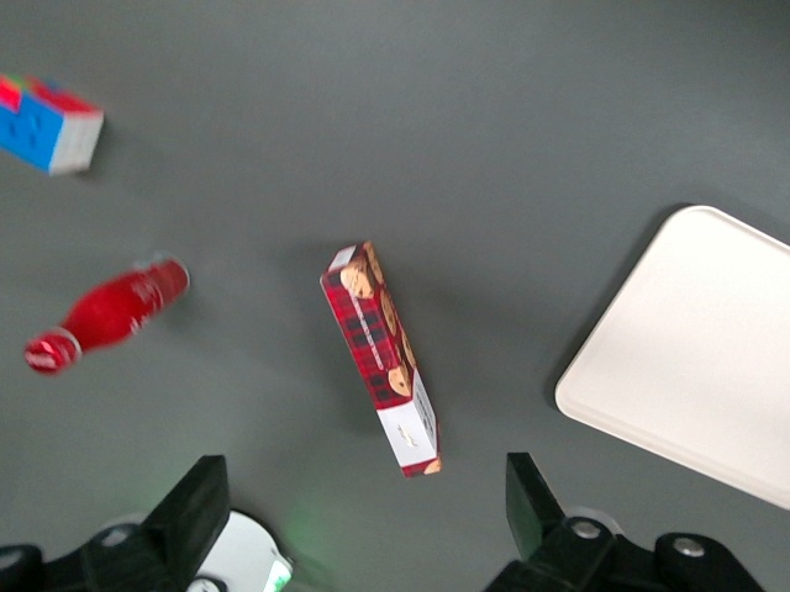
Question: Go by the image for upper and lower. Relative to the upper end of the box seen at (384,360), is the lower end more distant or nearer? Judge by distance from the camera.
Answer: more distant

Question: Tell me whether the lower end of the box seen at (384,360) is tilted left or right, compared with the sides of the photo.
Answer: right

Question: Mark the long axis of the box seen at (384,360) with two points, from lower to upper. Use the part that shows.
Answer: (430,474) and (340,250)

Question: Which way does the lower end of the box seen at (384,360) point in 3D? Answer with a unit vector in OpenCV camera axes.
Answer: [0.34, 0.90, 0.28]

